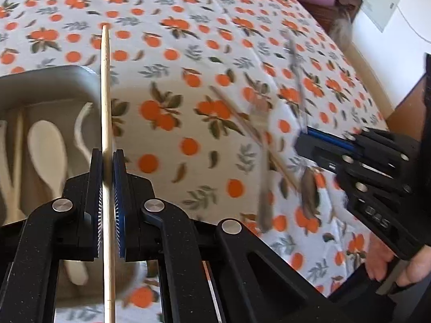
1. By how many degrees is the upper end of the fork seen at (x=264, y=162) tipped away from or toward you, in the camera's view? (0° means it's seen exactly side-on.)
25 degrees away
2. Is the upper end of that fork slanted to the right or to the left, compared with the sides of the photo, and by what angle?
3 degrees left
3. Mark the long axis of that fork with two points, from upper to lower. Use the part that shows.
(x=256, y=93) and (x=263, y=232)
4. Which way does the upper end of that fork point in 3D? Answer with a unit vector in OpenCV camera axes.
(0.01, -0.91, 0.42)
